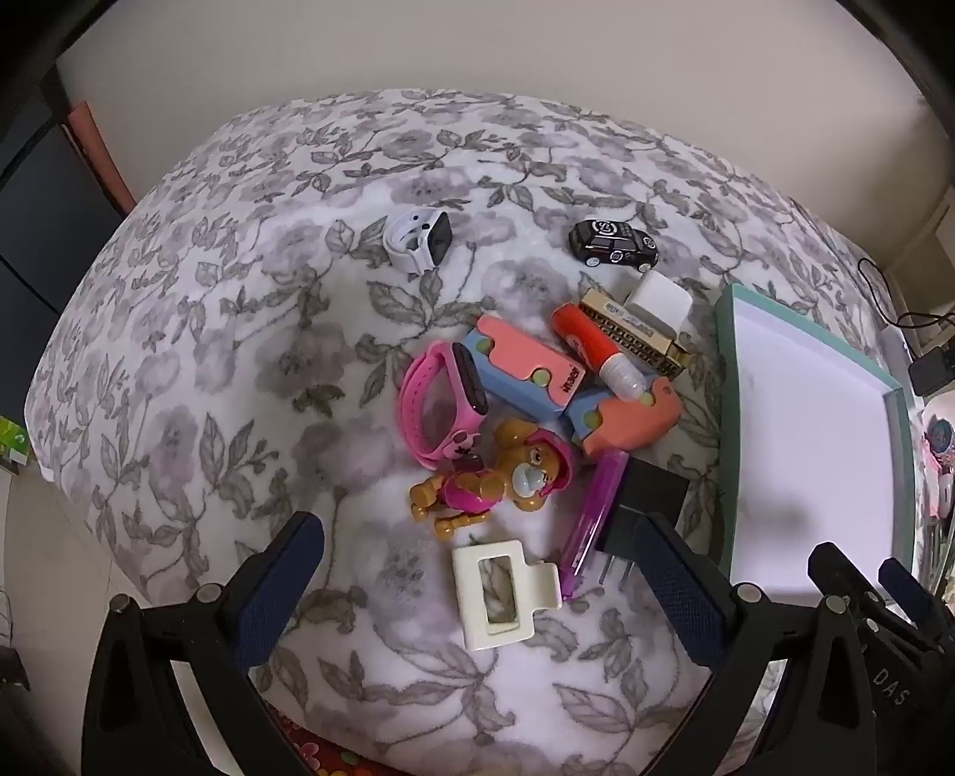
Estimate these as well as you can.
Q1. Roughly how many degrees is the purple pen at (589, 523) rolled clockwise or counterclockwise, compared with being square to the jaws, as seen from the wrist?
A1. Clockwise by 22 degrees

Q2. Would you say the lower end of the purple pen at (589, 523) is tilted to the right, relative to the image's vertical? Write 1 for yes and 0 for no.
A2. 0

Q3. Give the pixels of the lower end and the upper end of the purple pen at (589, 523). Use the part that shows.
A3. (557, 595) and (617, 449)

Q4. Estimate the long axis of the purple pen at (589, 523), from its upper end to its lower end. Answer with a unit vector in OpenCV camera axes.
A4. [-0.36, 0.92, -0.14]

